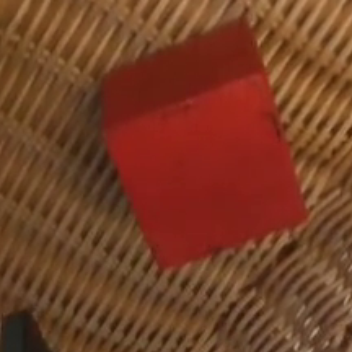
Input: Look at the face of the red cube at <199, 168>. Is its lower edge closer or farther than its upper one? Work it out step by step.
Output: Normal (right, down, forward): (0.06, 0.46, -0.88)
Result: Farther
